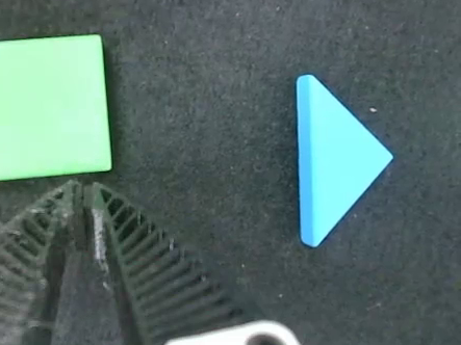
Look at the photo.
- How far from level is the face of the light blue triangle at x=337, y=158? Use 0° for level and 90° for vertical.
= 3 degrees
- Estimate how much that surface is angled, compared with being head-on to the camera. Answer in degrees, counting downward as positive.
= 5
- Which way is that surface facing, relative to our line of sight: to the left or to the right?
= right
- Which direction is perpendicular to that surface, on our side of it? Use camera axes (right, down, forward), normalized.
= x=0.28, y=0.12, z=-0.95
